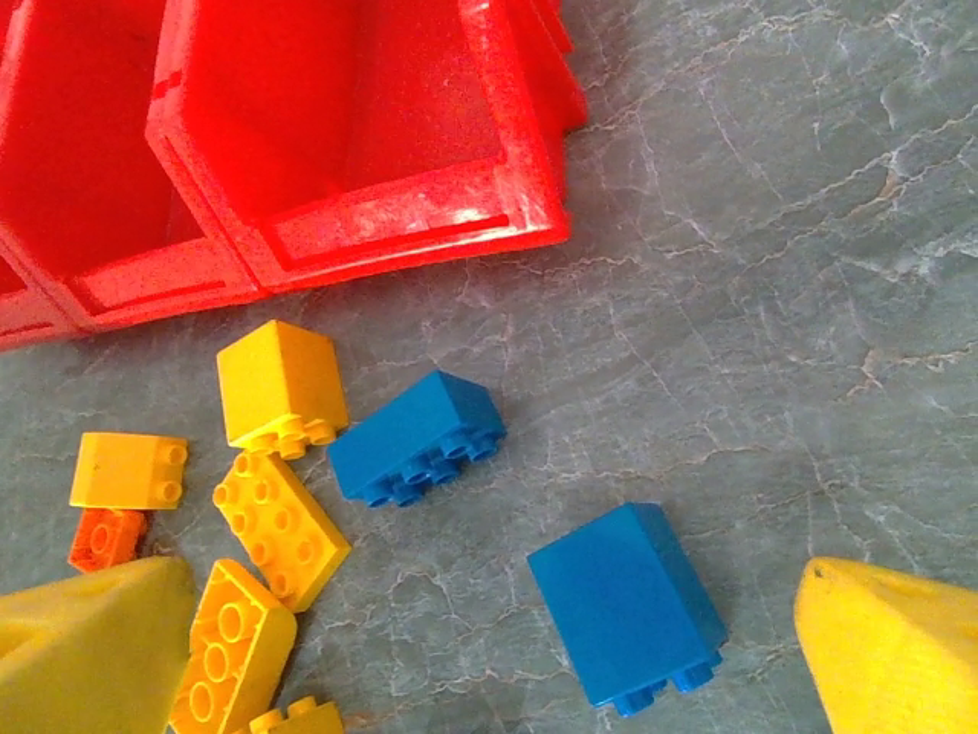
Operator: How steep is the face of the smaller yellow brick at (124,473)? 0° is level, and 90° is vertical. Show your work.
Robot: Normal (right, down, forward): [0.36, -0.15, -0.92]
Up: [-0.46, -0.20, -0.86]
Result: 49°.
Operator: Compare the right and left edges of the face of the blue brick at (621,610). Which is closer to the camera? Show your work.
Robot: Normal (right, down, forward): [-0.46, -0.20, -0.86]
Result: Right.
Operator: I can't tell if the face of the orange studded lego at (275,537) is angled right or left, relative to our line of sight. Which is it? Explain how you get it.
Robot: Normal (right, down, forward): [-0.43, -0.23, -0.87]
Result: Left.
